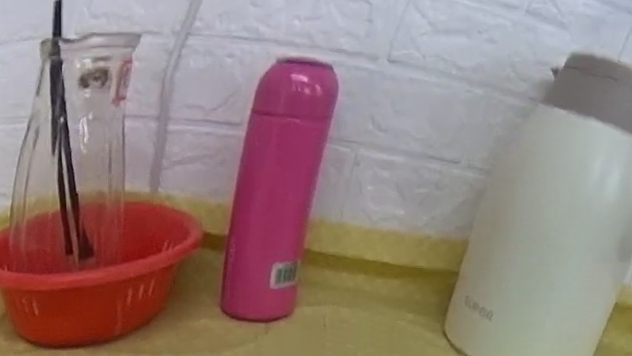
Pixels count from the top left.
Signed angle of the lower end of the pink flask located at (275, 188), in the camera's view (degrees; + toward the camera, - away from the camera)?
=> -11
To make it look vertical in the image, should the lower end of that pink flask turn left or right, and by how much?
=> Turn it 12° right.
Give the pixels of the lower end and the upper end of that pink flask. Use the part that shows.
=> (252, 322) and (310, 58)
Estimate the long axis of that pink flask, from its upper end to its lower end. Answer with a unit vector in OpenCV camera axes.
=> x=-0.19, y=0.97, z=0.15
